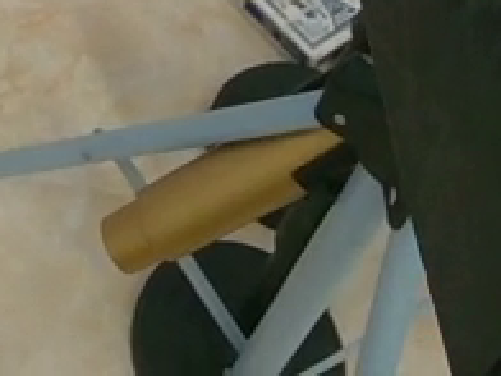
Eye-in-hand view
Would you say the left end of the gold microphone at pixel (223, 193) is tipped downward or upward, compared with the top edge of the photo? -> Down
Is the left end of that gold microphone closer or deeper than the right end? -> Deeper
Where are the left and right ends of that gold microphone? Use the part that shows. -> (106, 250) and (339, 136)
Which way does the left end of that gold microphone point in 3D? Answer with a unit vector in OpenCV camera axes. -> (-0.83, 0.40, 0.39)
